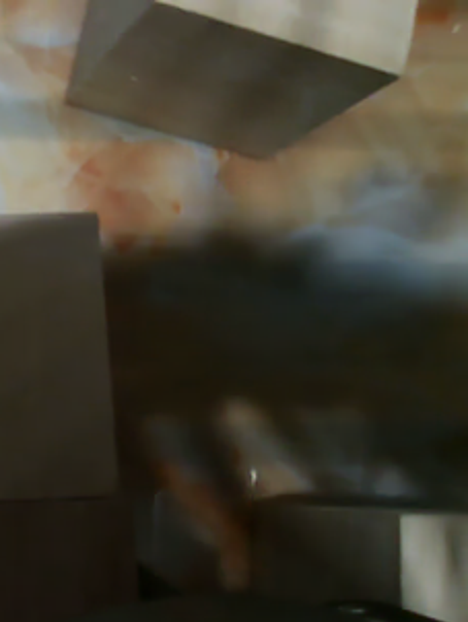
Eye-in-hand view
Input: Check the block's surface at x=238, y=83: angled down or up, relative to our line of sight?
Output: down
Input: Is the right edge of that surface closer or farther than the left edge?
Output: closer
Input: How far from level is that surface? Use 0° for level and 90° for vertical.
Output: 90°
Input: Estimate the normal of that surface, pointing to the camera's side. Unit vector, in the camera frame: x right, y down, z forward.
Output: (-0.16, 0.95, -0.28)
